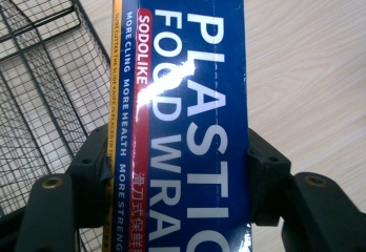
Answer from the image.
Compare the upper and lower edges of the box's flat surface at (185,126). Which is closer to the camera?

the lower edge

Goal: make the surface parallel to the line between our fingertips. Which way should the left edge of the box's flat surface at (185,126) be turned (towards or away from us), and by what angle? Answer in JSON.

{"turn": "away", "degrees": 9}

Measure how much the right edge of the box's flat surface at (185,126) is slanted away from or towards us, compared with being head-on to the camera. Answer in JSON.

{"direction": "away", "degrees": 18}

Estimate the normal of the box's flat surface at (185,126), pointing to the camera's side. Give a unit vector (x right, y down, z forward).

(0.30, -0.16, -0.94)

